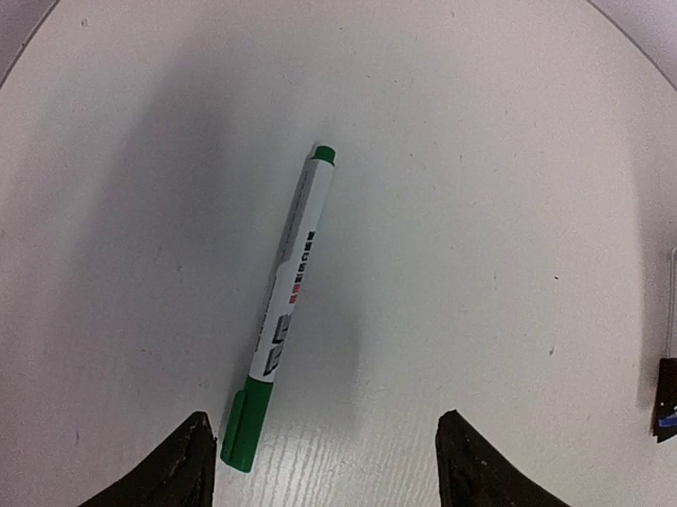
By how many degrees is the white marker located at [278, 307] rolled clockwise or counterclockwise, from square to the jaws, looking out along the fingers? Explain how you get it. Ends: upper [326, 145]; lower [234, 470]
Axis, lower to upper (right, down, forward): x=0.25, y=-0.95, z=0.21
Fingers: x=-0.02, y=-0.45, z=0.89
Result: 19° clockwise
